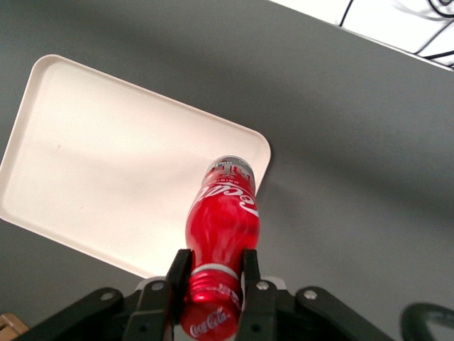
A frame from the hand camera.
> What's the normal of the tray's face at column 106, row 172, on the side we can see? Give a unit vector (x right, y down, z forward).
[-0.05, 0.04, -1.00]
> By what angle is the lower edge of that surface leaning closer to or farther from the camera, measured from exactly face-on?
3 deg farther from the camera
